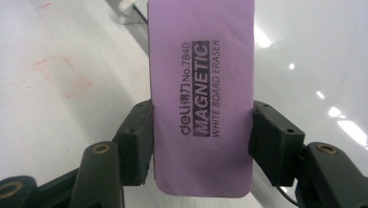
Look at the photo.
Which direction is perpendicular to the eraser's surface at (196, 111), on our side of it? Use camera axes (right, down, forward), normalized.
x=-0.07, y=0.13, z=-0.99
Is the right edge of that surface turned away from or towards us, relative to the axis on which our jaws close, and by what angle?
Towards by 4 deg
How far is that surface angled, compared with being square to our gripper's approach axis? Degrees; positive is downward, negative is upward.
-10
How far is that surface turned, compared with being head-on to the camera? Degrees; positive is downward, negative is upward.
10
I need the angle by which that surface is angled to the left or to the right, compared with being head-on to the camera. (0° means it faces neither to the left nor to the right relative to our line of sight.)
0 deg
